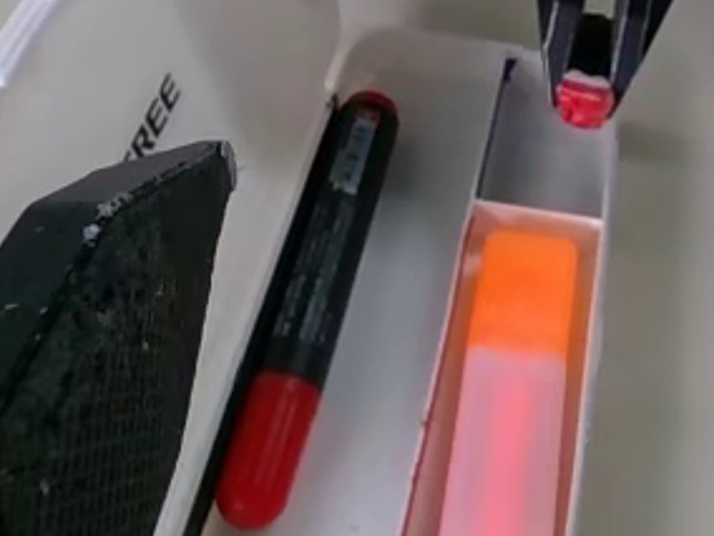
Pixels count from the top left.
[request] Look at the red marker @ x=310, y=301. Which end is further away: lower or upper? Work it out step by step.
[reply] Ends: upper x=373, y=92; lower x=242, y=529
Axis, lower to upper (right, down, forward): (0.23, -0.85, 0.47)
Result: upper
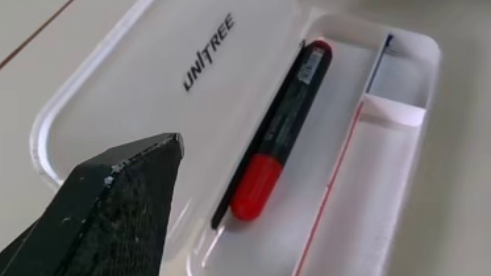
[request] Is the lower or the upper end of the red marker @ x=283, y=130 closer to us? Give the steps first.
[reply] Ends: lower x=239, y=219; upper x=325, y=43
Axis, upper to lower (right, down, forward): (-0.40, 0.76, -0.51)
Result: lower
